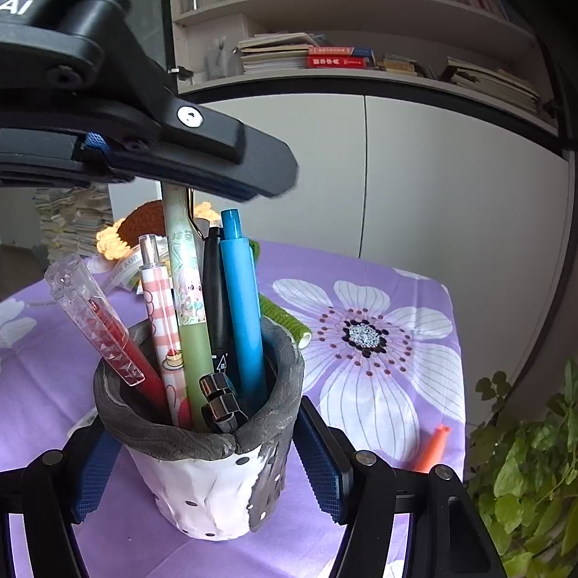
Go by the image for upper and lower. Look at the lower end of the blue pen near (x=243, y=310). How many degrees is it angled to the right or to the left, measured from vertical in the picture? right by 8 degrees
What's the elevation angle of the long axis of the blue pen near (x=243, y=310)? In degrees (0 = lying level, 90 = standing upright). 67 degrees
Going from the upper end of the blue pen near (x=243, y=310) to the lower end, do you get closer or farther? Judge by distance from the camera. farther
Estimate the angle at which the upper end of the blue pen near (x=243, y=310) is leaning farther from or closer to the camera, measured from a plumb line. farther by 22 degrees
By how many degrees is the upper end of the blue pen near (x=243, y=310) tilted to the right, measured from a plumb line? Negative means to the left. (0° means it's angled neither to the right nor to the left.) -8
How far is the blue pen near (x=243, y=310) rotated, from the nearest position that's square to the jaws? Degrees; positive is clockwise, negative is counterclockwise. -9
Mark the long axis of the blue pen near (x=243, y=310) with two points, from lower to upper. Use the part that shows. (x=256, y=412) and (x=227, y=209)
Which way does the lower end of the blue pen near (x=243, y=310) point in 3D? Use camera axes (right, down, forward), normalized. (0.12, 0.99, 0.11)
